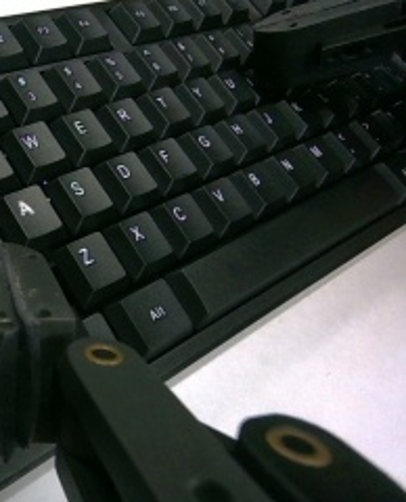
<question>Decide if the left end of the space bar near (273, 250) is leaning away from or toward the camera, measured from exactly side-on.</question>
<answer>toward</answer>
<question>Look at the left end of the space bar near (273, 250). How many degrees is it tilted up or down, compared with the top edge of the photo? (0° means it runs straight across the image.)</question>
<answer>30° down</answer>
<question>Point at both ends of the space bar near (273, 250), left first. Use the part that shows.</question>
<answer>(179, 305) and (391, 183)</answer>
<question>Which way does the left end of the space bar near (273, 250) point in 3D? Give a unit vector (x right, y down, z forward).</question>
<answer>x=-0.57, y=0.33, z=-0.76</answer>
